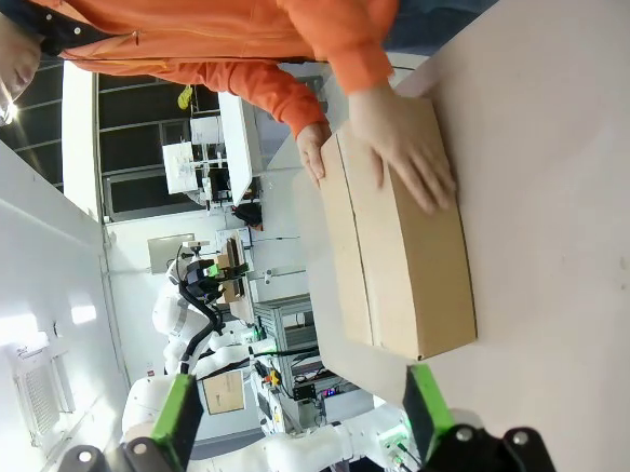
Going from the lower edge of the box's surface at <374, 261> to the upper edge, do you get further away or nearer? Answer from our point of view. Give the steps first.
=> Normal (right, down, forward): (-0.93, 0.15, -0.34)
Result: nearer
